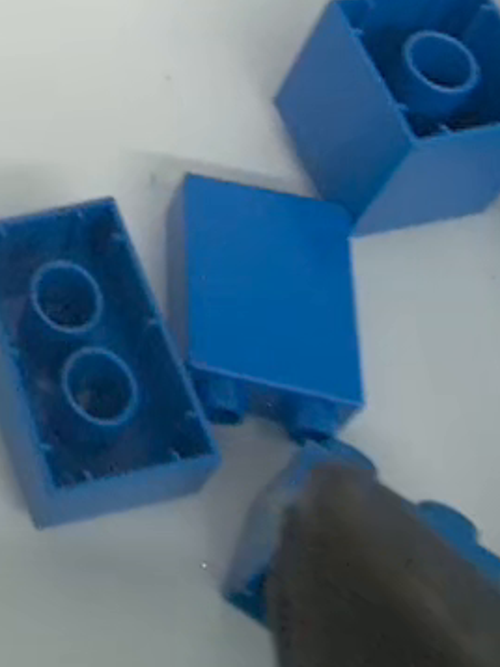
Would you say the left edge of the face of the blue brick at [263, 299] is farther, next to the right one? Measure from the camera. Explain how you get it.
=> Normal (right, down, forward): [0.28, -0.38, -0.88]
Result: no
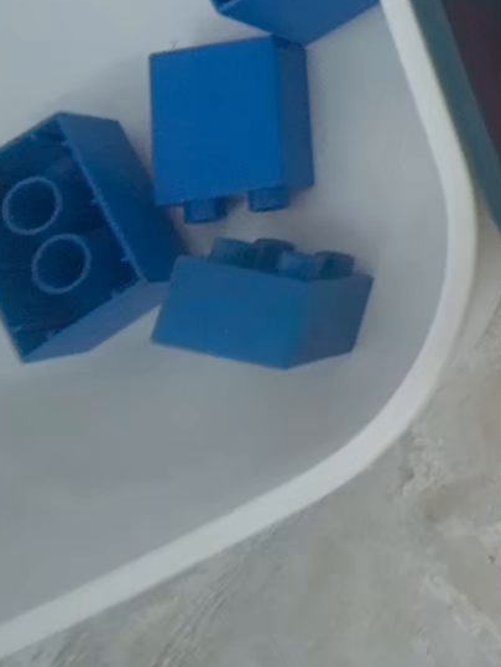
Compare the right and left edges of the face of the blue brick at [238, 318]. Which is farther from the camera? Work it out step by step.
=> Normal (right, down, forward): [-0.48, 0.10, -0.87]
Result: the left edge
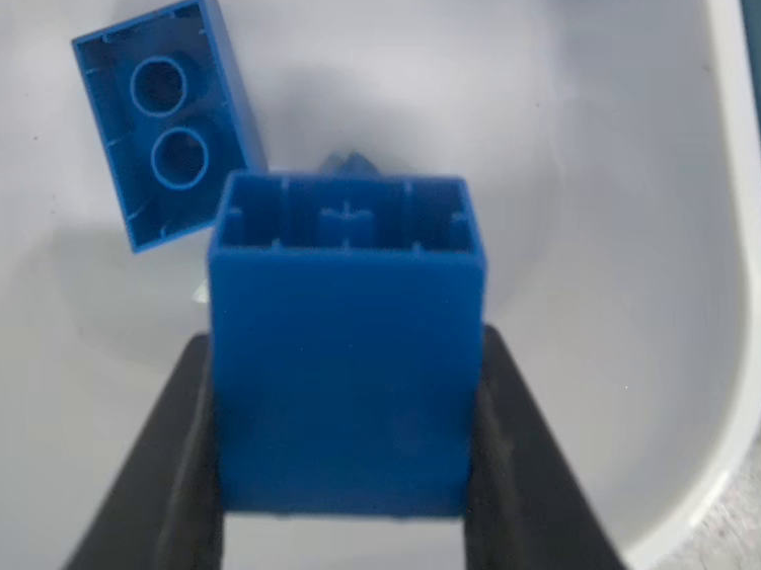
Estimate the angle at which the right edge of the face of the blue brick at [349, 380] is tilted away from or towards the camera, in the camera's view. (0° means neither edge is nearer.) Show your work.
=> Normal (right, down, forward): [0.04, 0.53, -0.85]
Result: 0 deg
